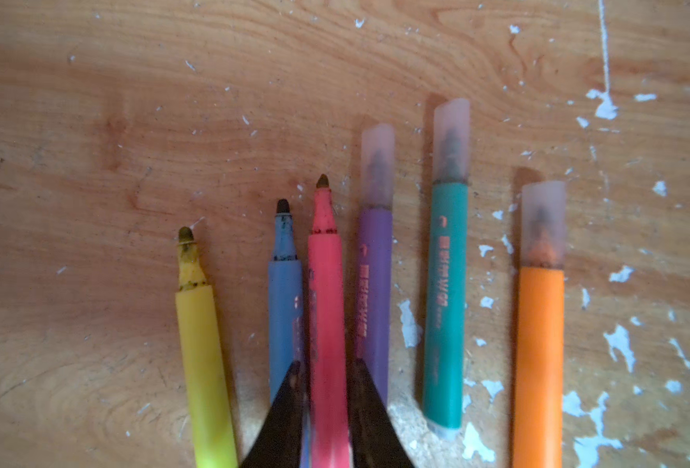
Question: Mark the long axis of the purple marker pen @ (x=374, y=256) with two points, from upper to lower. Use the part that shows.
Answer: (x=378, y=124) and (x=370, y=403)

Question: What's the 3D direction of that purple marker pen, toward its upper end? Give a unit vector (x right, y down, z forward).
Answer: [0.04, -0.99, 0.10]

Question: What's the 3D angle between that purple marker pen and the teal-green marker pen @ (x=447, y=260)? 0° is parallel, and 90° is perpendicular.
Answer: 2 degrees

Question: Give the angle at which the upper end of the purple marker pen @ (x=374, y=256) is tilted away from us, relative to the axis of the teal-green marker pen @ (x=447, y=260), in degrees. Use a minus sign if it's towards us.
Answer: 1

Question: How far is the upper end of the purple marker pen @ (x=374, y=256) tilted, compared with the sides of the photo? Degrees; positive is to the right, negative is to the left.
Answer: 2

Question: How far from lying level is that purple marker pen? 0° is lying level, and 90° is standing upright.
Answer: 1 degree

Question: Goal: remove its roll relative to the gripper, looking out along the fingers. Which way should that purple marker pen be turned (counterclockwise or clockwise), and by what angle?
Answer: Turn it 4 degrees CCW

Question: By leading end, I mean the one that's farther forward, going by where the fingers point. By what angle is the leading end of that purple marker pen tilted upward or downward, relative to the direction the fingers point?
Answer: 56 degrees up

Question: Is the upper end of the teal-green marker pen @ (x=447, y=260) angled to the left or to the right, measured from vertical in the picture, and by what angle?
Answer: 2 degrees right

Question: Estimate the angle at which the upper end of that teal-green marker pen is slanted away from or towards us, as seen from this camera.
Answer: 1 degree away

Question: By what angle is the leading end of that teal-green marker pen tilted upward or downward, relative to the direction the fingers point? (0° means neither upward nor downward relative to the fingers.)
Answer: 58 degrees up

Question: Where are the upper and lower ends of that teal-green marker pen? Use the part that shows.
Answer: (x=454, y=99) and (x=440, y=437)

